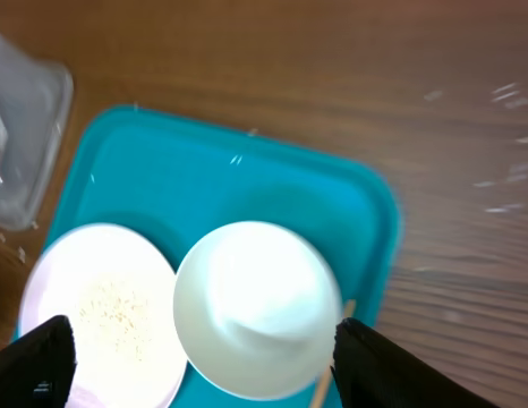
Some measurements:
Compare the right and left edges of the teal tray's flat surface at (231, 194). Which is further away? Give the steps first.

Normal (right, down, forward): (-0.23, -0.13, -0.96)
Result: left

